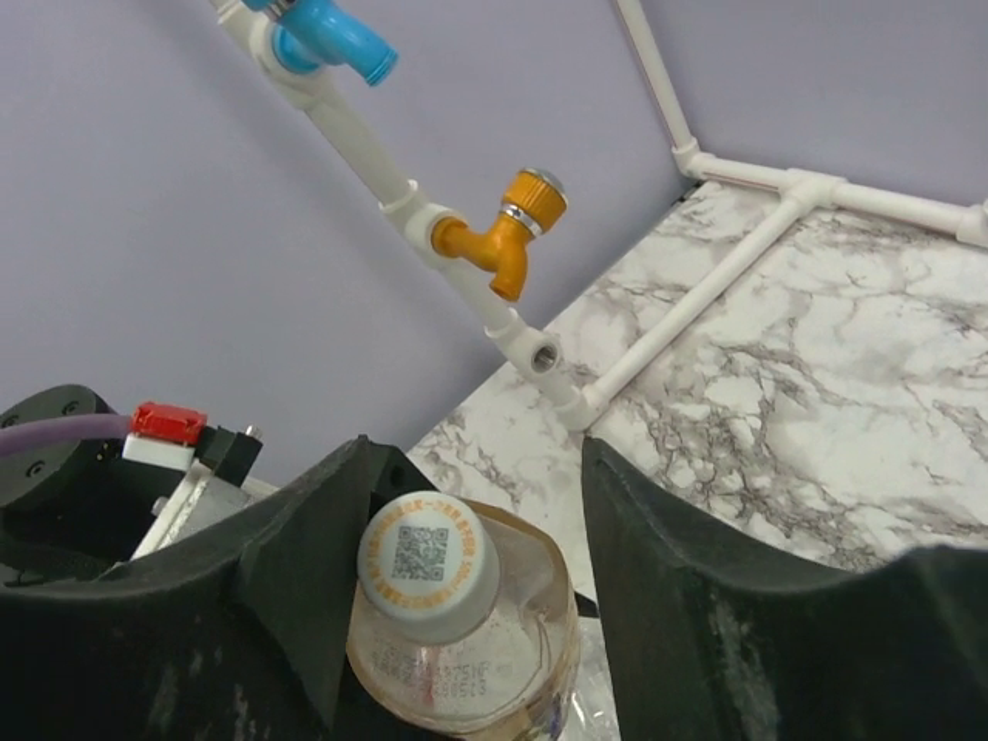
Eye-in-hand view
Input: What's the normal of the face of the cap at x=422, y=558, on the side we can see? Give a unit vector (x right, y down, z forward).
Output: [-0.04, -0.49, -0.87]
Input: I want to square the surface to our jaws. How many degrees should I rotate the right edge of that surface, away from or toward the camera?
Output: Turn it away from the camera by 1 degree.
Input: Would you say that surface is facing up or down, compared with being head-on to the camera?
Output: Up.
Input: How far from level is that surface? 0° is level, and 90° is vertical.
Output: 30 degrees.
